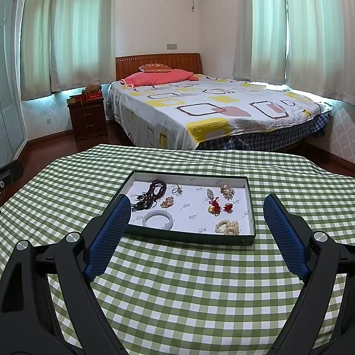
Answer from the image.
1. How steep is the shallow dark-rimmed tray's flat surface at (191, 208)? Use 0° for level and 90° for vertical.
0 deg
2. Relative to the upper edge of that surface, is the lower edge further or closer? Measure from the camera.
closer
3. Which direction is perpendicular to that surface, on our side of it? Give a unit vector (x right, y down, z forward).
[-0.06, -0.83, -0.56]
